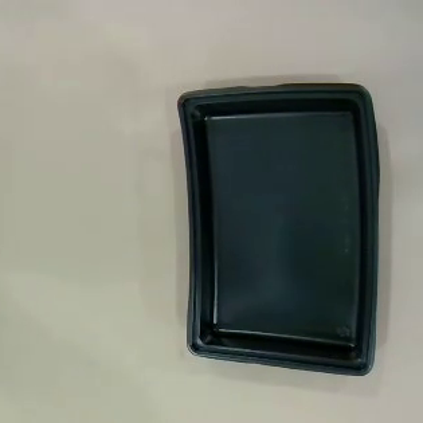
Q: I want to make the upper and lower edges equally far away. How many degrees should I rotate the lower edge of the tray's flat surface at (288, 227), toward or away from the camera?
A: Turn it 1 degree toward the camera
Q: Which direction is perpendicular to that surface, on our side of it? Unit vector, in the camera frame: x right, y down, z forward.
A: (-0.24, 0.00, -0.97)
